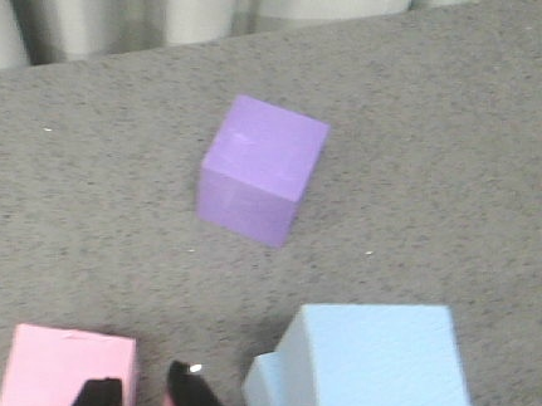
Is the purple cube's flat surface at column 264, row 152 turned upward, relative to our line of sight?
yep
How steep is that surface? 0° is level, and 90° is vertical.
0 degrees
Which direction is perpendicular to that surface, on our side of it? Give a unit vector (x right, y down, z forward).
[0.16, -0.52, -0.84]
